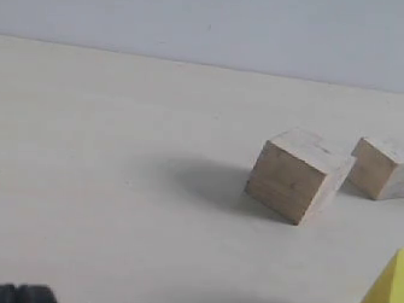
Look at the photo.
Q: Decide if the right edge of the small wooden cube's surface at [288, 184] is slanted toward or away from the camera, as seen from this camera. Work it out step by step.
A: Normal (right, down, forward): (-0.56, 0.26, -0.79)
Result: toward
